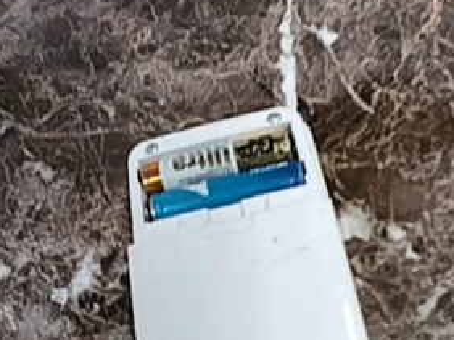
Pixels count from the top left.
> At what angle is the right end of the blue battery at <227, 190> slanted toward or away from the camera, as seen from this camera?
5 deg toward
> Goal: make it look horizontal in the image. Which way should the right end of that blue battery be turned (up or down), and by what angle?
Turn it 13 deg down
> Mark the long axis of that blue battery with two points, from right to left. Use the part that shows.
<305, 173> and <149, 209>
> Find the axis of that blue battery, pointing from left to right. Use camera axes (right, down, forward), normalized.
x=0.97, y=-0.23, z=-0.08
